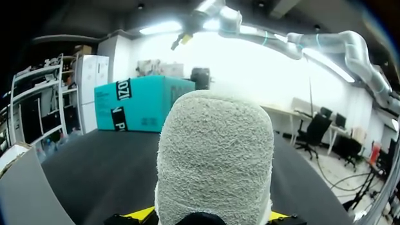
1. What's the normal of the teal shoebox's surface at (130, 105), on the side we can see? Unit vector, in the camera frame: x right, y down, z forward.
[-0.15, 0.17, -0.97]
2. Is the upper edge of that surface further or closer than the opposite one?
closer
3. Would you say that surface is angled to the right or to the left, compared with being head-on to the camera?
to the left
